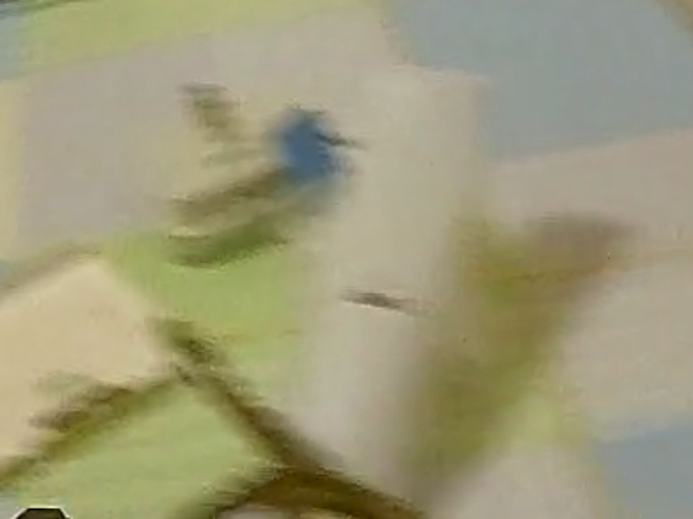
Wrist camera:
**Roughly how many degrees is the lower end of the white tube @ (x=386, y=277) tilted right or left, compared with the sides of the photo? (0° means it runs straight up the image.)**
left by 12 deg

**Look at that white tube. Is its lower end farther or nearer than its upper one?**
nearer

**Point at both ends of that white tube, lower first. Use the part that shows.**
(x=340, y=486) and (x=432, y=68)

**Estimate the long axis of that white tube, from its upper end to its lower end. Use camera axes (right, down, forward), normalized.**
x=-0.20, y=0.86, z=-0.47

